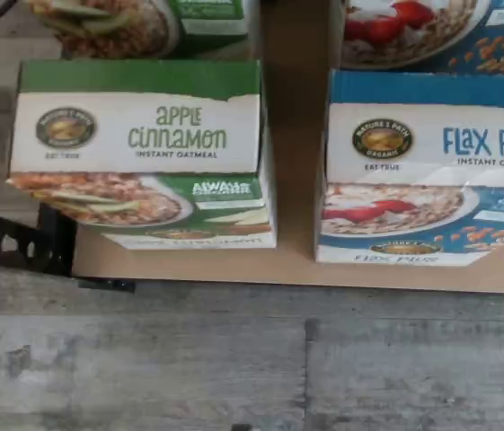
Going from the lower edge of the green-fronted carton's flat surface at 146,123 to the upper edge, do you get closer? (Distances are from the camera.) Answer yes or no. no
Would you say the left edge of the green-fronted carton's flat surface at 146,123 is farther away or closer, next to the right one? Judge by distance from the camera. farther away
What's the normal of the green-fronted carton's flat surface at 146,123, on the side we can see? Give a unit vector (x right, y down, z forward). [-0.09, -0.23, -0.97]
